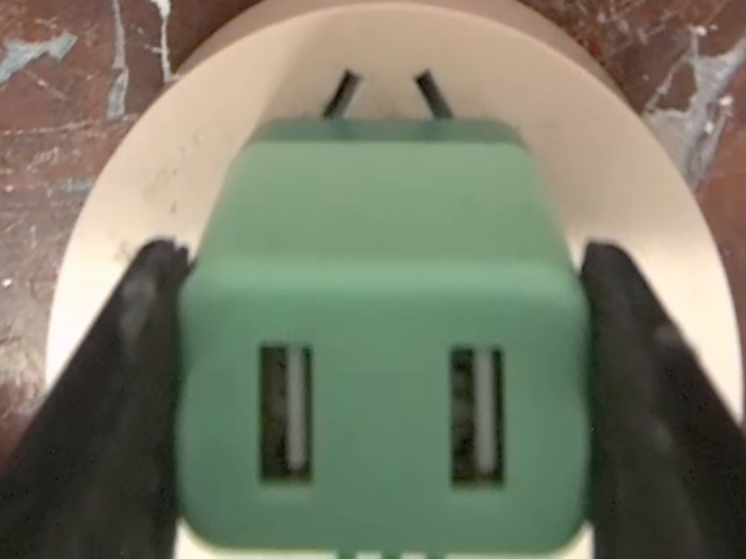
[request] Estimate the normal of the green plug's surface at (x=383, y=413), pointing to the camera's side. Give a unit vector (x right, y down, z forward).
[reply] x=-0.01, y=0.43, z=-0.90
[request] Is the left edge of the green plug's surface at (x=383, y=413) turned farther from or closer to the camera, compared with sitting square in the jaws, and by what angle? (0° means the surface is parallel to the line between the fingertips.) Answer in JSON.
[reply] {"direction": "farther", "degrees": 2}
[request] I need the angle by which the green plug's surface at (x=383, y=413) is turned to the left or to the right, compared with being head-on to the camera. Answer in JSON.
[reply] {"direction": "none", "degrees": 0}
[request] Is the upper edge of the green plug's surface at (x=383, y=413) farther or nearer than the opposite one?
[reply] nearer
